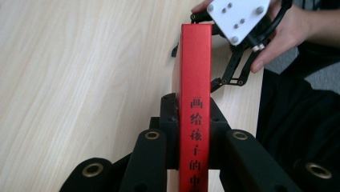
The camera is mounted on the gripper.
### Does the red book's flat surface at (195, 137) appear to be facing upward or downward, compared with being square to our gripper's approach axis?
upward

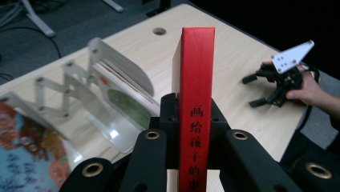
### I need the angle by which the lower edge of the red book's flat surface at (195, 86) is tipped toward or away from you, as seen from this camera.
away from me by 7°

